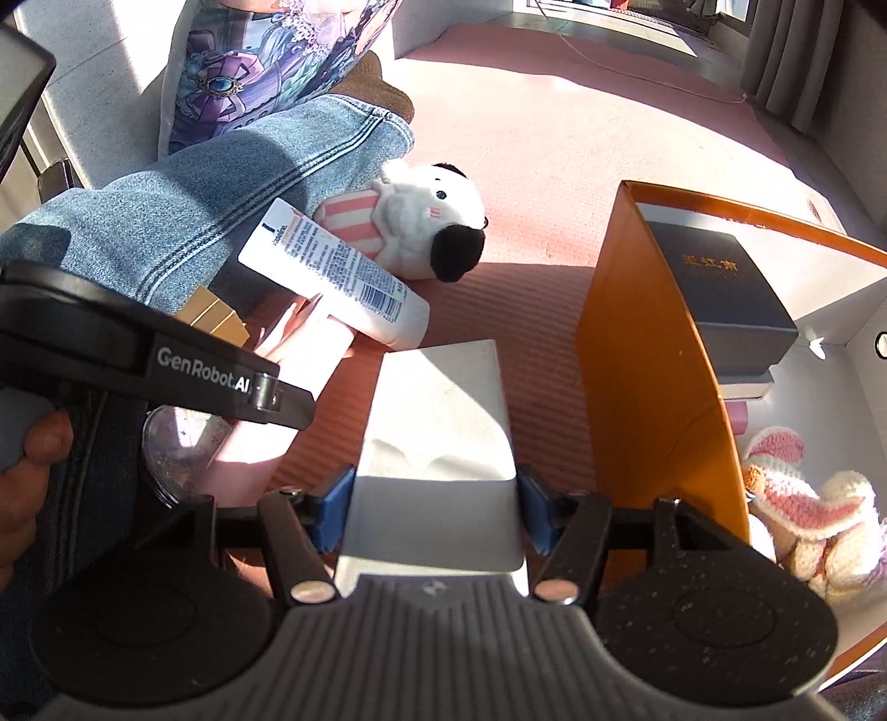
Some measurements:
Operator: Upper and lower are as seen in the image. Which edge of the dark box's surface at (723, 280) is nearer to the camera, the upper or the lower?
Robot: Lower.
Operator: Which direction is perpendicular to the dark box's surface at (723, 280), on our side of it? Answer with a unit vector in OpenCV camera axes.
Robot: x=-0.03, y=-0.59, z=-0.81
